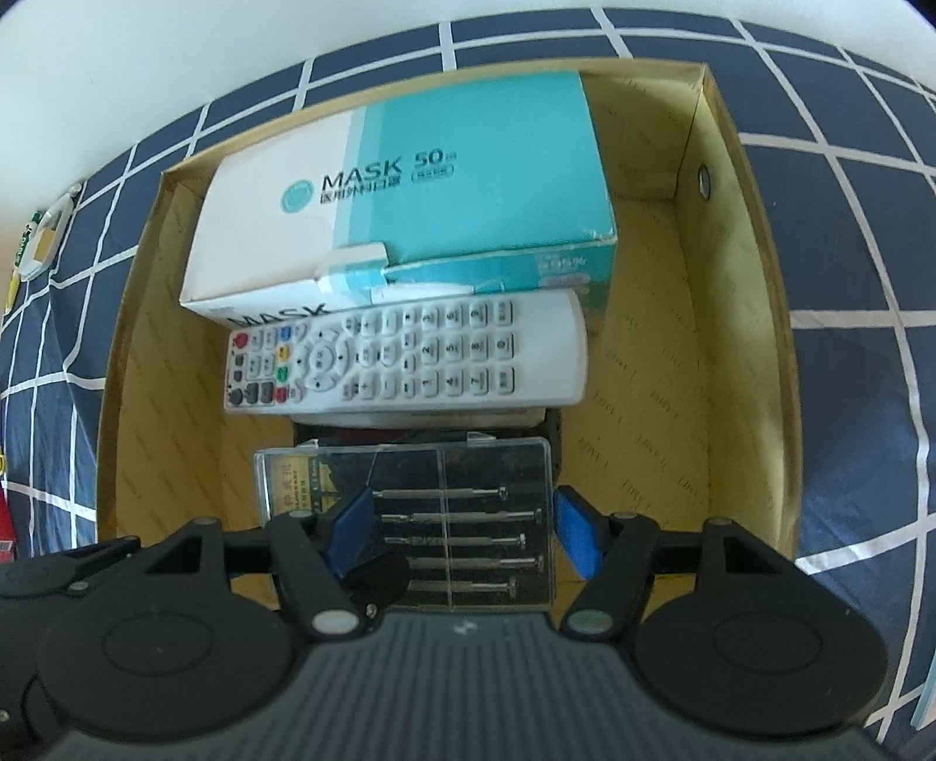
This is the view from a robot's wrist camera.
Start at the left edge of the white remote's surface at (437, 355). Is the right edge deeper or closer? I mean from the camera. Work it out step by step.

Normal (right, down, forward): [-0.23, -0.13, -0.97]
Result: Closer.

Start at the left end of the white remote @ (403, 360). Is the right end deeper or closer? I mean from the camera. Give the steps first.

Ends: right (586, 346); left (221, 378)
Axis, left to right (right, down, forward): [0.97, -0.06, -0.23]
Result: Closer.

